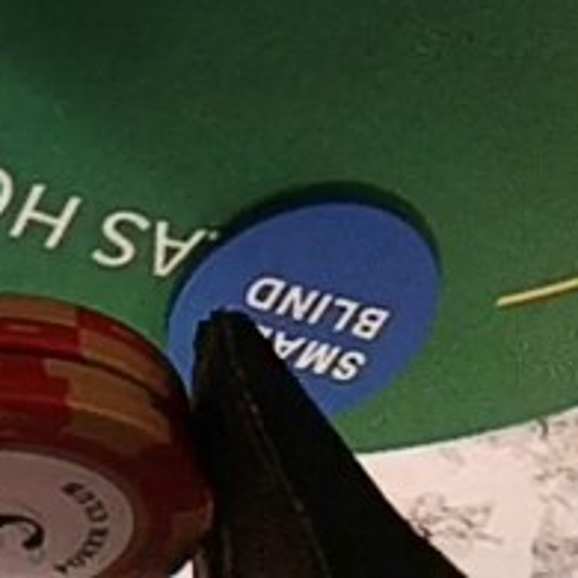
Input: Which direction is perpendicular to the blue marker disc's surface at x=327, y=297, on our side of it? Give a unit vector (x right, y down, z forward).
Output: x=0.27, y=0.56, z=-0.78
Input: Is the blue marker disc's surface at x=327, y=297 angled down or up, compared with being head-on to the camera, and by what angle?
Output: down by 36 degrees
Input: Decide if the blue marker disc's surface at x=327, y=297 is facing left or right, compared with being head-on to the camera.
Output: right
